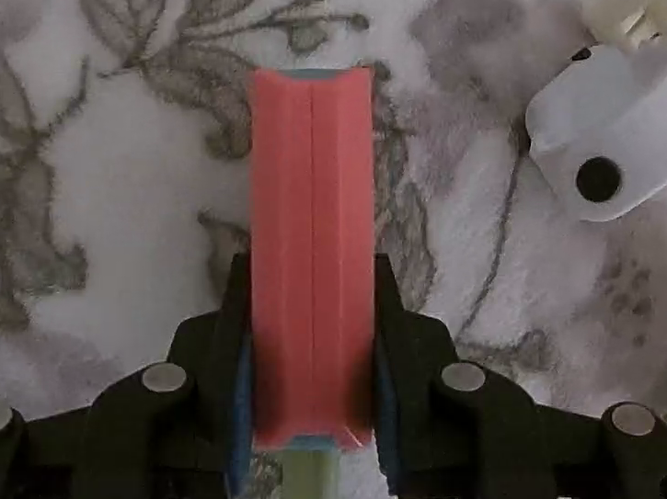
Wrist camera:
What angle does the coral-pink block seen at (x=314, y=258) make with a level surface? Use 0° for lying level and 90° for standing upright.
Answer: 3 degrees.
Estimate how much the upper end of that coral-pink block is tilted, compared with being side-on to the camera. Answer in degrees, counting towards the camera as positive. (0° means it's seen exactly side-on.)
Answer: 4
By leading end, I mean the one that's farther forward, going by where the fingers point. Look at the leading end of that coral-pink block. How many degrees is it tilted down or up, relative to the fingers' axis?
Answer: 65 degrees up.
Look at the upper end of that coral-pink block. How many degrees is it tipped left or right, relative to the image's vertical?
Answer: 2 degrees right.
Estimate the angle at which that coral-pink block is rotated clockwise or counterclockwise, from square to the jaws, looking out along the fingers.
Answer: 2 degrees clockwise.
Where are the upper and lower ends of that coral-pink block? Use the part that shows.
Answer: (x=319, y=66) and (x=307, y=448)
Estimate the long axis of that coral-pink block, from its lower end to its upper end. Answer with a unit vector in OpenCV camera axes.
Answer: [0.03, -1.00, -0.05]
